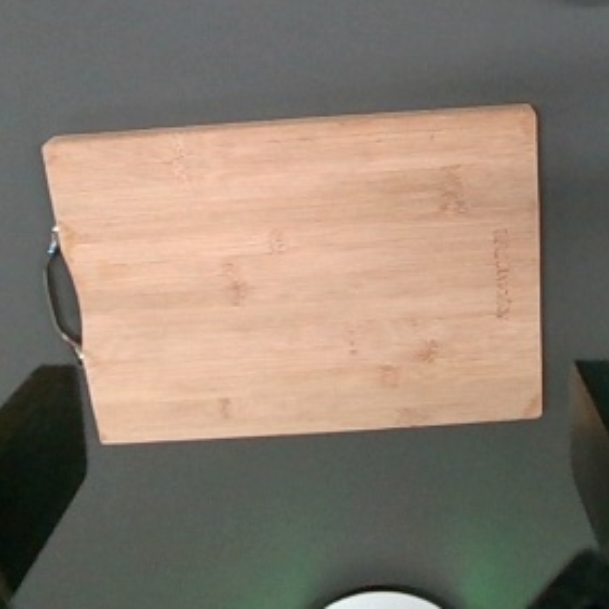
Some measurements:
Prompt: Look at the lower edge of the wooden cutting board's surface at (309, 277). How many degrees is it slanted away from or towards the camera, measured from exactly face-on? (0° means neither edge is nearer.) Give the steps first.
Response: Normal (right, down, forward): [-0.09, 0.49, -0.87]
Result: 28° away.

